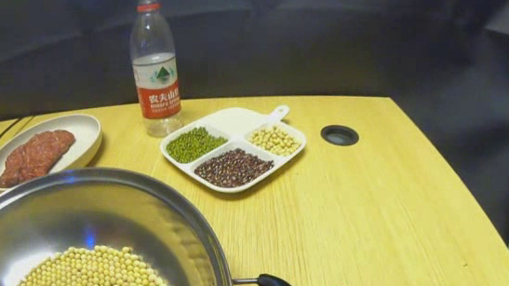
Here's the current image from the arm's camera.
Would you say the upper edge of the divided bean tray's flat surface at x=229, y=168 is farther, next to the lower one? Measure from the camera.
yes
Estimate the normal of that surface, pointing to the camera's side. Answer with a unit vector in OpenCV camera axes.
(-0.06, -0.82, -0.57)
